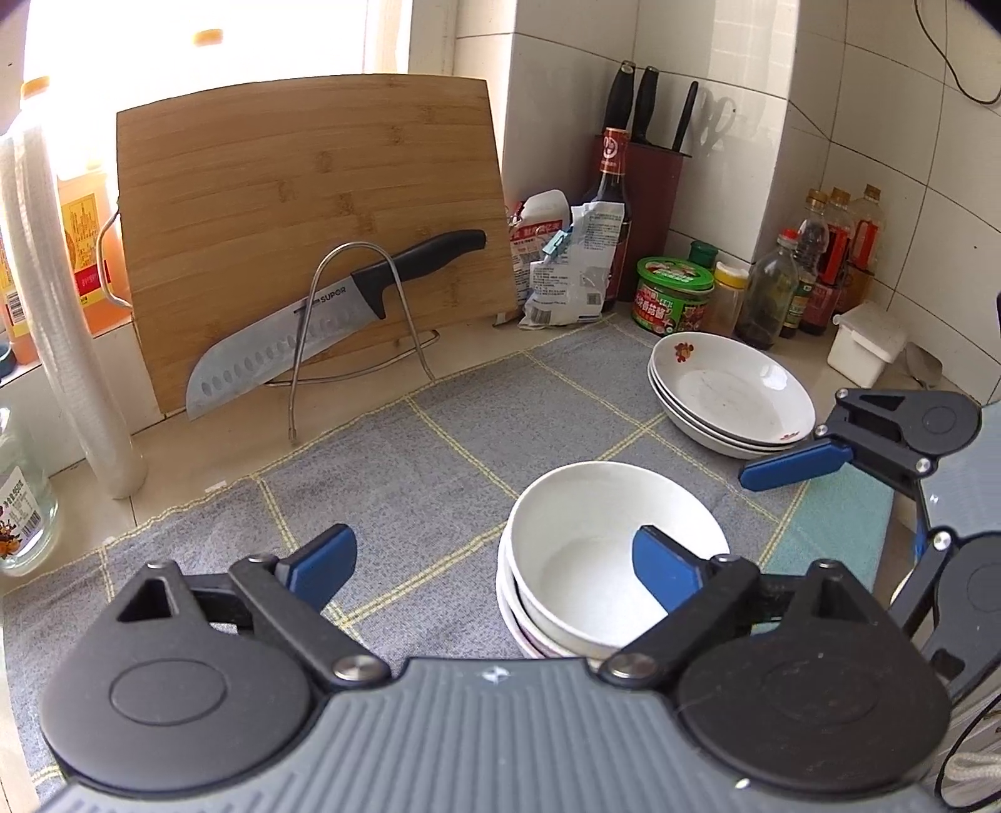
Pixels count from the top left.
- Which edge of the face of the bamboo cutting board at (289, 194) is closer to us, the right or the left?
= left
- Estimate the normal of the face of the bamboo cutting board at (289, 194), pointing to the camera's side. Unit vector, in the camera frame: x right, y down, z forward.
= [0.59, 0.18, -0.79]
